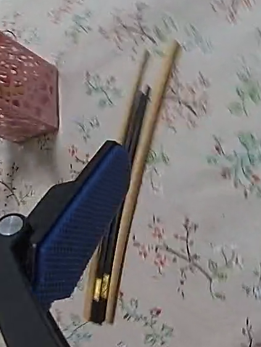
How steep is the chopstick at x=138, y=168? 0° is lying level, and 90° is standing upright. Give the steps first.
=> Ends: upper x=175, y=40; lower x=111, y=296
Axis, lower to upper (right, down, forward): [0.27, -0.96, 0.05]
Up: [-0.59, -0.19, -0.78]
Result: 1°.
